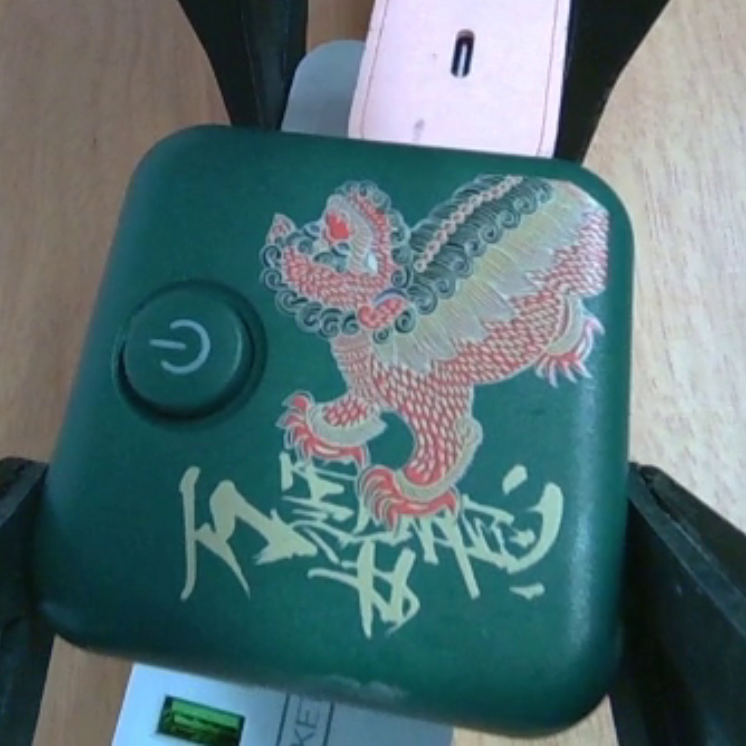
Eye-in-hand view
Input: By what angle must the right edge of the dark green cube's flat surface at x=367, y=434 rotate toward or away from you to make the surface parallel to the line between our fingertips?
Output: Turn it away from me by 5 degrees
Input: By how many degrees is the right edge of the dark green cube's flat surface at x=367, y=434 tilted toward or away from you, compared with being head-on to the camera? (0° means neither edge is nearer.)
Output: Toward me by 3 degrees
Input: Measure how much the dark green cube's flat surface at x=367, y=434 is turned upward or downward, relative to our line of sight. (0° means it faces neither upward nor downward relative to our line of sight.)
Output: Upward by 7 degrees
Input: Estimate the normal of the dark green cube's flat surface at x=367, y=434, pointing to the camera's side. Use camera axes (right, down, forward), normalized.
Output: x=-0.04, y=-0.19, z=-0.98
